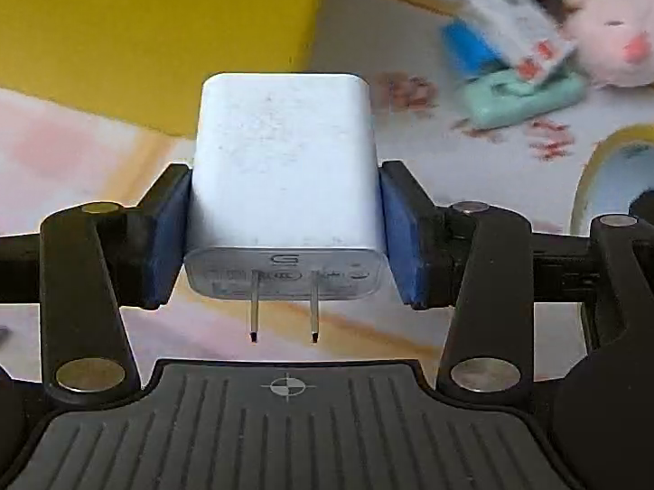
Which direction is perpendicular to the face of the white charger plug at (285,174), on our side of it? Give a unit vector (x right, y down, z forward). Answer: (0.01, -0.45, -0.89)
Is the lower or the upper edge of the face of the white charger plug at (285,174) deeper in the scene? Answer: Upper
